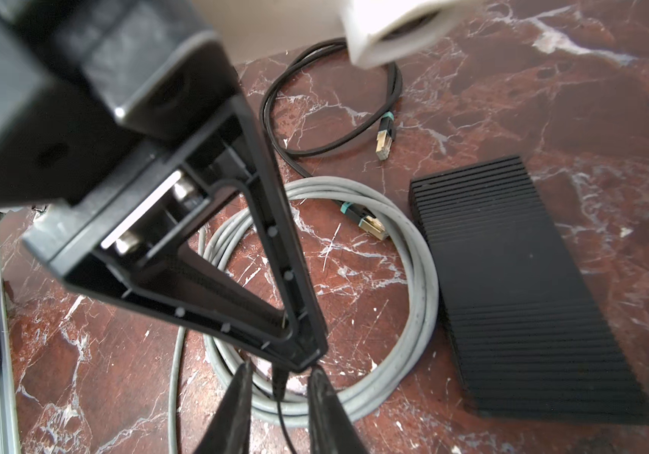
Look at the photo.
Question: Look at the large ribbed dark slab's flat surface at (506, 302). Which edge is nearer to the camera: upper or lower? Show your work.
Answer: Normal (right, down, forward): [-0.22, -0.43, -0.88]
Result: The lower edge.

